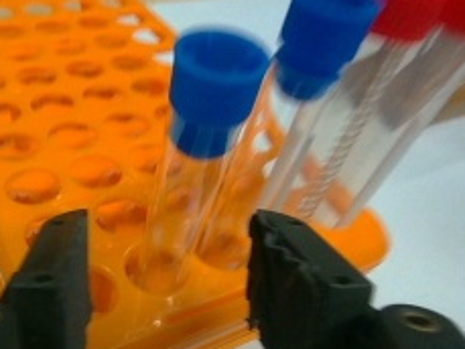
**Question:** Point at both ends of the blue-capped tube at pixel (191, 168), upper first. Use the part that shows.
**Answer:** (233, 32) and (152, 292)

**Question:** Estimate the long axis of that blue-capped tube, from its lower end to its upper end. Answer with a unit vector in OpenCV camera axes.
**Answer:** x=0.27, y=-0.67, z=-0.69

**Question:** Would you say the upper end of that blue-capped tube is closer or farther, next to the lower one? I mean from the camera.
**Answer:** Closer

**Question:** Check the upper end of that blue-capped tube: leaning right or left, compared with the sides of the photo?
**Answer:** Right

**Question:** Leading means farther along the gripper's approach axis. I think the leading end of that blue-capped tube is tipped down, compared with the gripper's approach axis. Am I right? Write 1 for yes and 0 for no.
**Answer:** 1

